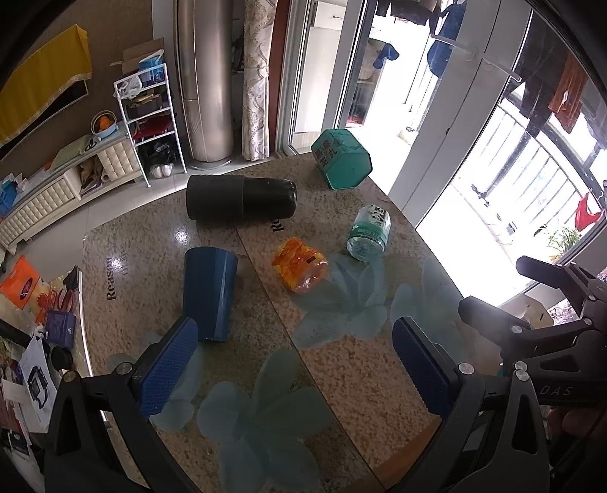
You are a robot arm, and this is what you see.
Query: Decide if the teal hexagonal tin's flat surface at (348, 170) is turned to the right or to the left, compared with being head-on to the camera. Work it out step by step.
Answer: Normal (right, down, forward): [0.31, 0.82, -0.48]
Result: To the right
